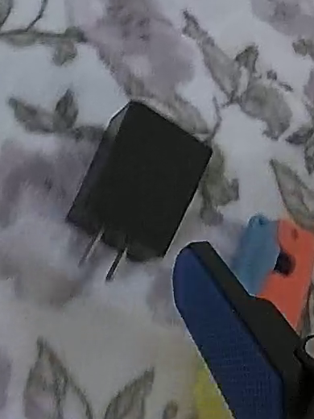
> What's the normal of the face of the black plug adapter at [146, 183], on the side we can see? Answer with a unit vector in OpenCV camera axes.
(0.41, -0.14, -0.90)
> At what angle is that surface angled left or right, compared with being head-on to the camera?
right by 23°
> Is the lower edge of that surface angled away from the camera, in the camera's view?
no
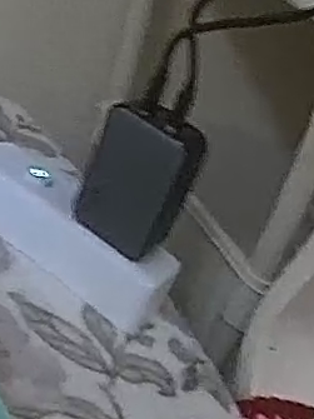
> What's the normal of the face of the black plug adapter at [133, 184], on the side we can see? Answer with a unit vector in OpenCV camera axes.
(-0.30, 0.28, -0.91)
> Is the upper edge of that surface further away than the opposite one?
no
